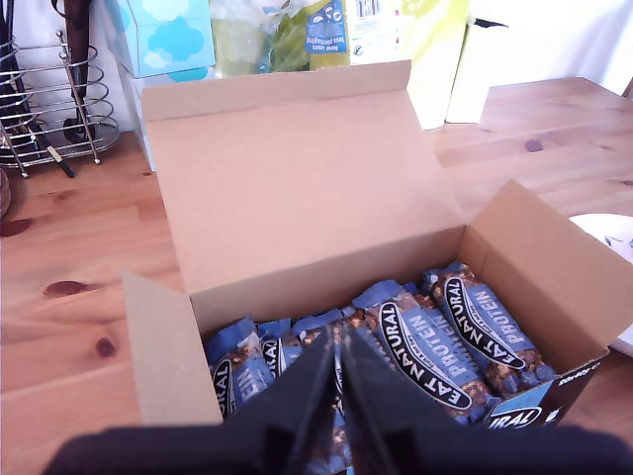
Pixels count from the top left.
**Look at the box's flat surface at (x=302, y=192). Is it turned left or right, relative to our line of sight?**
Right.

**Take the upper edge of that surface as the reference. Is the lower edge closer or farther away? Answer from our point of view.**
Closer.

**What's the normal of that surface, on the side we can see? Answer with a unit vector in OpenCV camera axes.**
x=0.22, y=-0.37, z=-0.90

